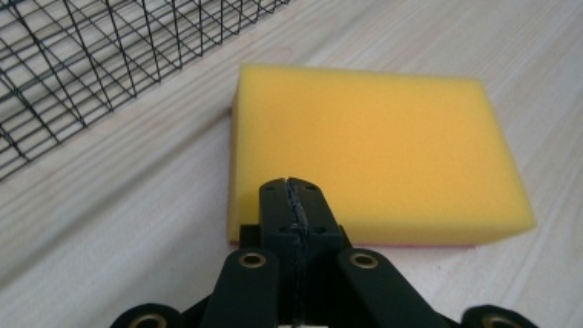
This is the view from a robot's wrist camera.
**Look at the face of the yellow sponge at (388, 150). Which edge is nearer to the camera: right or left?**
Left.

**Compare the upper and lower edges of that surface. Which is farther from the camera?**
Upper.

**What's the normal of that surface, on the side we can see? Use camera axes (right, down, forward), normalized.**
[0.17, -0.44, -0.88]

